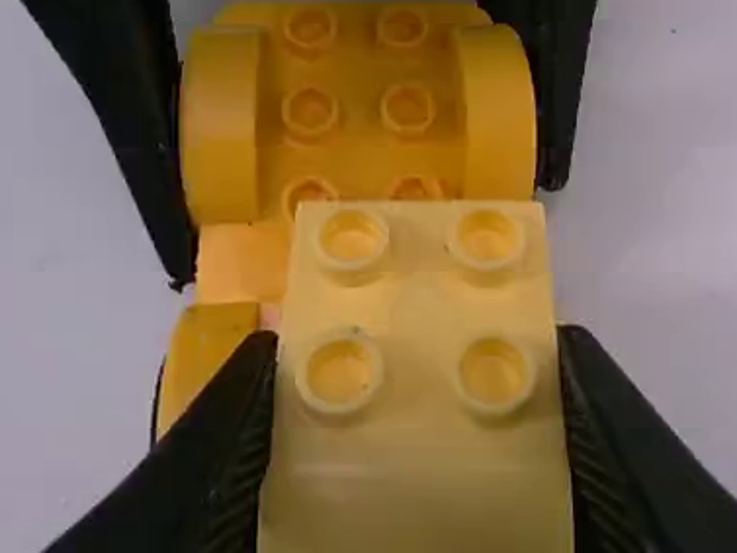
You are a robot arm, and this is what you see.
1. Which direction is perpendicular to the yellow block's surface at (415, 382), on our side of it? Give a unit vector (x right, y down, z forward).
x=-0.02, y=-0.42, z=-0.91
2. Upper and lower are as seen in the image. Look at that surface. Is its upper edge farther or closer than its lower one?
farther
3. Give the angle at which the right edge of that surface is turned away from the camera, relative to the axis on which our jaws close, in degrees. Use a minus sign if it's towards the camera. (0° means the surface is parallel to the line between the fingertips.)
3
